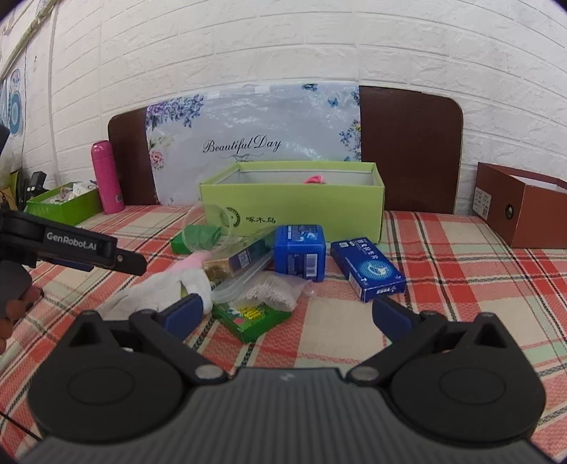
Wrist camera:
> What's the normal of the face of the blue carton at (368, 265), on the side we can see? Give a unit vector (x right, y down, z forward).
x=-0.06, y=-0.89, z=-0.45
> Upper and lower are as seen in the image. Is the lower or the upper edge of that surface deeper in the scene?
Upper.
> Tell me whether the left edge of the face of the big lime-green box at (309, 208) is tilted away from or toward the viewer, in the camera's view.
Away.
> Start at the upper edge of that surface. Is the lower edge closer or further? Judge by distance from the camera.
Further.
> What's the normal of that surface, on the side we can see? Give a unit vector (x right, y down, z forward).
x=-0.24, y=0.46, z=-0.85
